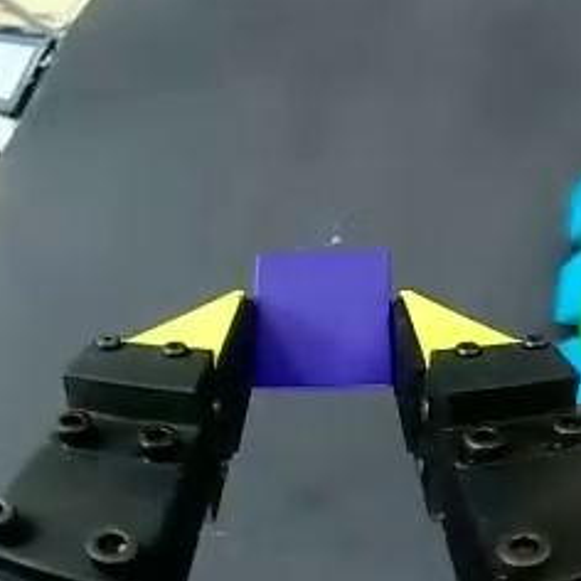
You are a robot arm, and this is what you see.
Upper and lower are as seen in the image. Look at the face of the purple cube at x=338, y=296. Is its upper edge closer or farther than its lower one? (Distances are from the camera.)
farther

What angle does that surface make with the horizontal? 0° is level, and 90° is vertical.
18°

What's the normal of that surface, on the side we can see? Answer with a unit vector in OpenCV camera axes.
x=-0.08, y=-0.48, z=-0.87

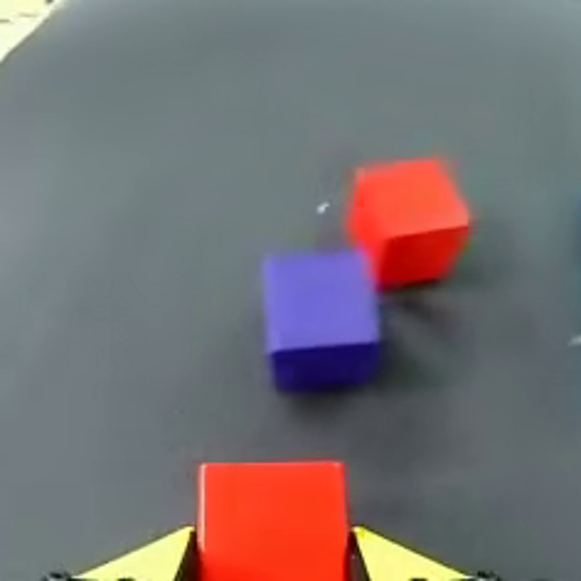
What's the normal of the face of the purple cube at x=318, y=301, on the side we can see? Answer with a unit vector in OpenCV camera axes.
x=-0.01, y=-0.50, z=-0.87

